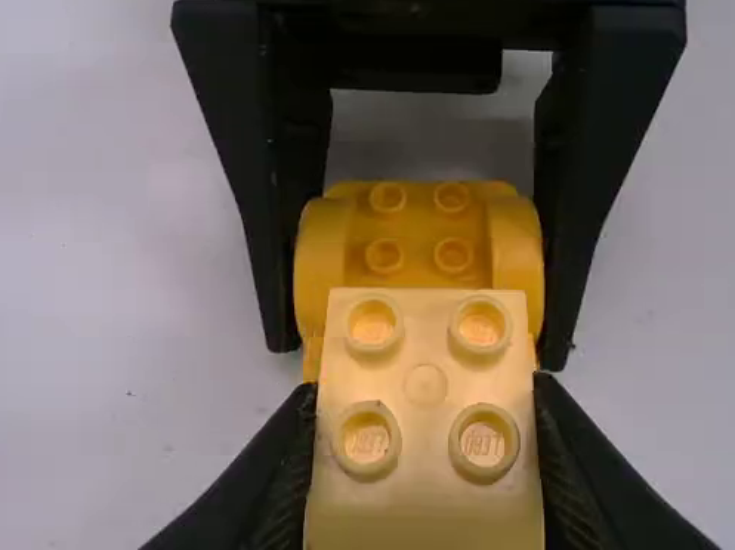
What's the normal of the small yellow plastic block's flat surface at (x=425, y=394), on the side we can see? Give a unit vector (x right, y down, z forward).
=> [-0.12, -0.37, -0.92]
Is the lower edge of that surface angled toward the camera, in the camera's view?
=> yes
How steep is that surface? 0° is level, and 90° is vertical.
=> 4°
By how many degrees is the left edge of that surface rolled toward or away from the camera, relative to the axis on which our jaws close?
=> 1° away
